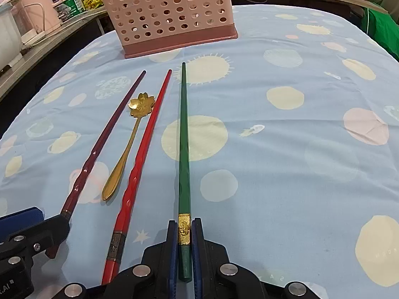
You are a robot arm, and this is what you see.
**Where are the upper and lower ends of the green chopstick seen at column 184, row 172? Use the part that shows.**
column 183, row 62 and column 184, row 282

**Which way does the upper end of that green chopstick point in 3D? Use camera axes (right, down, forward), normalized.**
(-0.05, -0.72, 0.69)

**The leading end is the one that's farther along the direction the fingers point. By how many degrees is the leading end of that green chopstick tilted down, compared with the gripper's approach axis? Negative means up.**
-37

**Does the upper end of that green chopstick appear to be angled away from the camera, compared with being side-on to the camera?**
yes

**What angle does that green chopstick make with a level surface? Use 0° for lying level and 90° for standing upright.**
2 degrees

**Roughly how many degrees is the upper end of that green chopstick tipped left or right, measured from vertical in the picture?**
0 degrees

